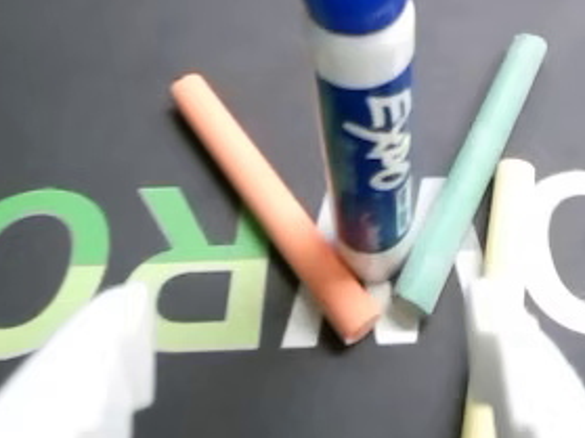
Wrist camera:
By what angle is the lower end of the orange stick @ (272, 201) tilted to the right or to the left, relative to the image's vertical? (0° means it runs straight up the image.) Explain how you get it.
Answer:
Ends: lower (367, 332); upper (181, 77)
Result: 36° right
